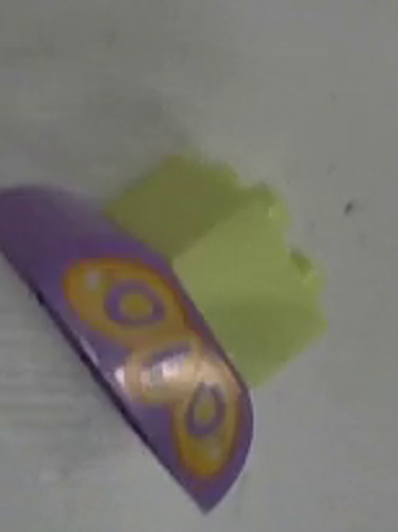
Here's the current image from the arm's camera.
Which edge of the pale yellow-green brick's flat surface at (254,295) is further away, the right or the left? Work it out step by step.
Normal (right, down, forward): [0.43, 0.27, -0.86]
Result: The right edge.
